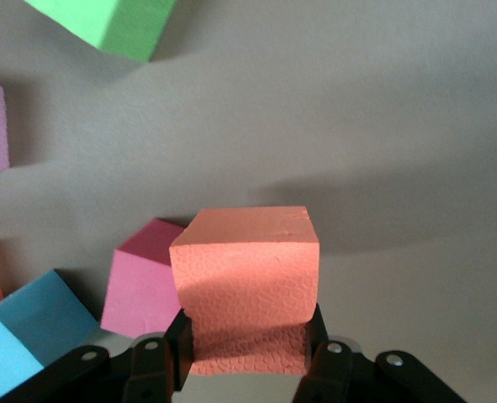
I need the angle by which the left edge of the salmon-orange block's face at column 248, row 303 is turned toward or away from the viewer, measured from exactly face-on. Away by 4°
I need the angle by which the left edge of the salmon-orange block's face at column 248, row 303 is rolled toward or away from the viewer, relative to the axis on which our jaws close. 0°
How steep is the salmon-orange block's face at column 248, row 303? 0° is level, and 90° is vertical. 5°
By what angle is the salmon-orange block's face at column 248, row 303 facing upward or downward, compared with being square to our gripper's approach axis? Down by 7°
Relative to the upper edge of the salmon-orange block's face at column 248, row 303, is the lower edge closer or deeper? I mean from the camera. Deeper
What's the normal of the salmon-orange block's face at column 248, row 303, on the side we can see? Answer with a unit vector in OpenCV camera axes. x=-0.07, y=0.20, z=-0.98
